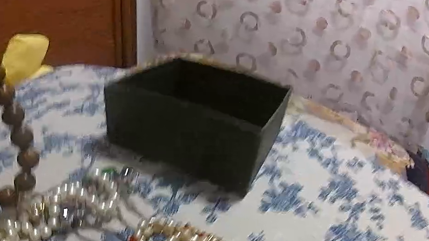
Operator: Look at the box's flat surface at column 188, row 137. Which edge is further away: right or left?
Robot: The left edge.
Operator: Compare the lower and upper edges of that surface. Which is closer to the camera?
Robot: The upper edge.
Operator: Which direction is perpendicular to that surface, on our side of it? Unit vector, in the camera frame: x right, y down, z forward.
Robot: [-0.39, 0.36, -0.85]
